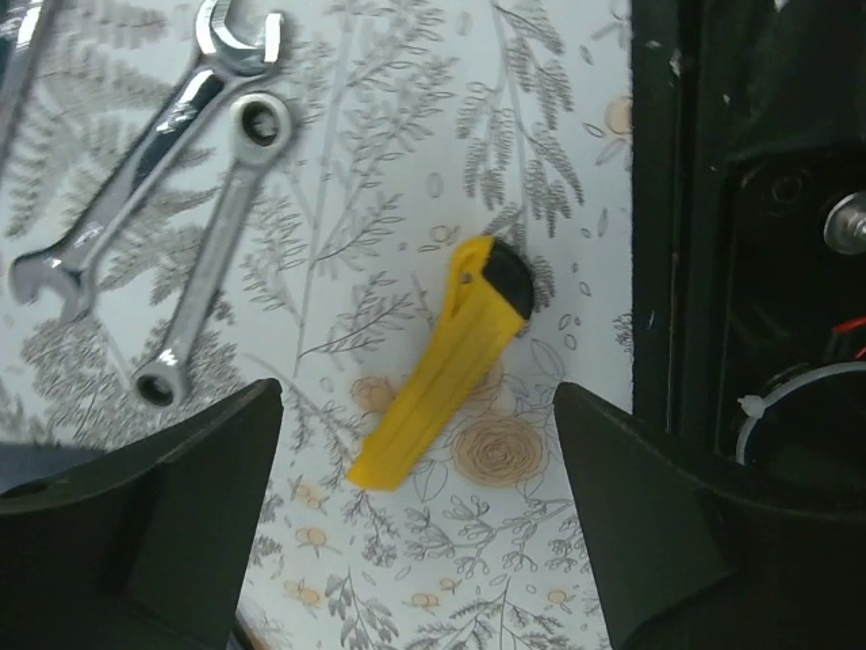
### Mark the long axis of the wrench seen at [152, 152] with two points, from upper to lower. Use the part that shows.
[268, 0] and [35, 309]

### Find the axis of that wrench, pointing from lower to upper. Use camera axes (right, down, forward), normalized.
x=0.73, y=-0.59, z=-0.35

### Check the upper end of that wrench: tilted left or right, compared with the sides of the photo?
right

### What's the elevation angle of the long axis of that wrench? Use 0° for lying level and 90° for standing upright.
1 degree

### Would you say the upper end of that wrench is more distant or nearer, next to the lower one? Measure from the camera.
nearer

